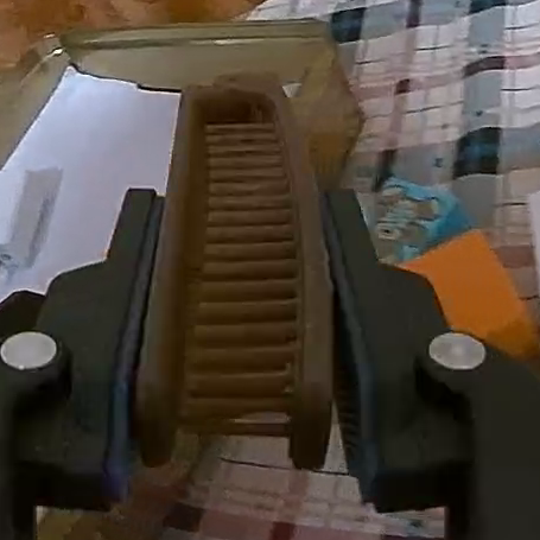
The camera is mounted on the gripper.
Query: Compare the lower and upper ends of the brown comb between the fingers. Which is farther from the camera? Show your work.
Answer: Ends: lower 242,470; upper 235,79
Axis, upper to lower (right, down, forward): [0.05, 0.77, -0.64]
Result: upper
